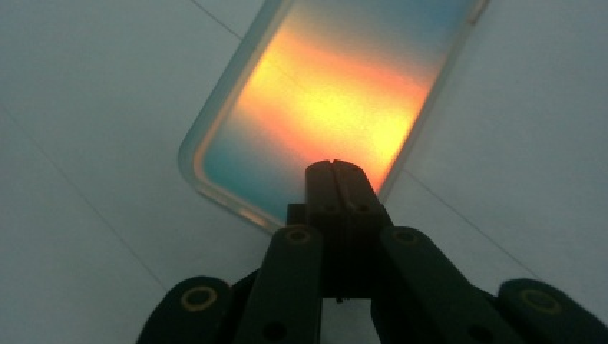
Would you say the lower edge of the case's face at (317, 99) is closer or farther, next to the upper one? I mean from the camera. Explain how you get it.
Normal (right, down, forward): [-0.14, -0.14, -0.98]
Result: Closer.
